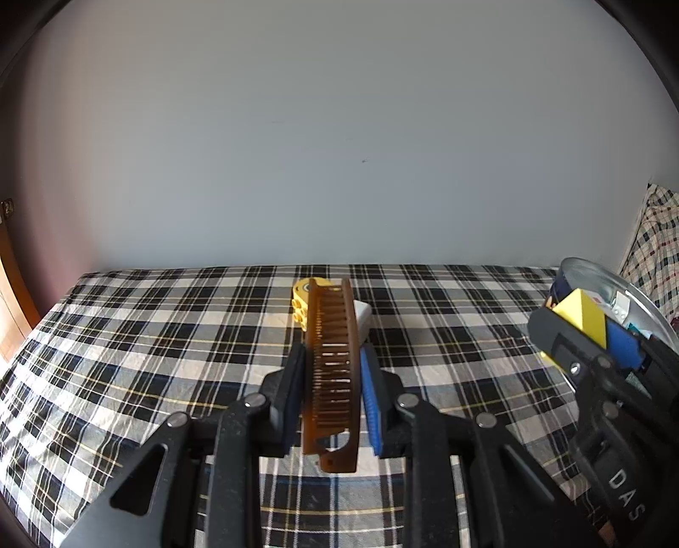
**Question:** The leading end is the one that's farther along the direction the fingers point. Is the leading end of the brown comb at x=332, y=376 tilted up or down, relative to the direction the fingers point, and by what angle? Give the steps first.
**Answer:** Ends: upper x=336, y=278; lower x=327, y=472
Axis, lower to upper (right, down, forward): (0.02, -0.77, 0.64)
Fingers: (-0.04, -0.22, 0.98)
Result: 38° up

